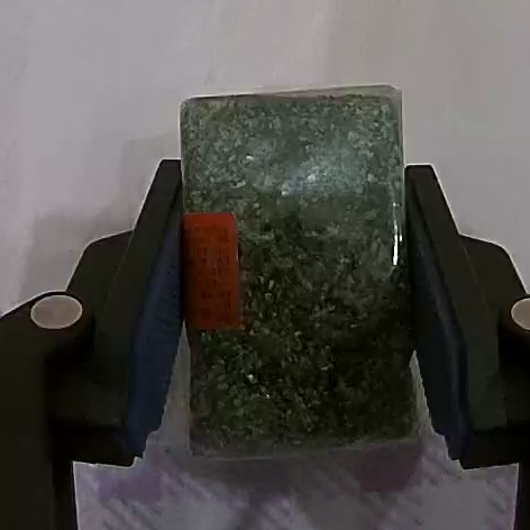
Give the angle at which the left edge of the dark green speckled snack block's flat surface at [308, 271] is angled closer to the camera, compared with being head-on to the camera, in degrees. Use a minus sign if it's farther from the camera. -1
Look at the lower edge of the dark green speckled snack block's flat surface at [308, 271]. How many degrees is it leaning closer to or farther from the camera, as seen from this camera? 2 degrees farther
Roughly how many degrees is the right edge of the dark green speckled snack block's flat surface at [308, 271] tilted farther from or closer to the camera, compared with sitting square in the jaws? 3 degrees closer
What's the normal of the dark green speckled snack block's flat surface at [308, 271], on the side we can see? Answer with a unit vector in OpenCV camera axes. [-0.07, 0.02, -1.00]
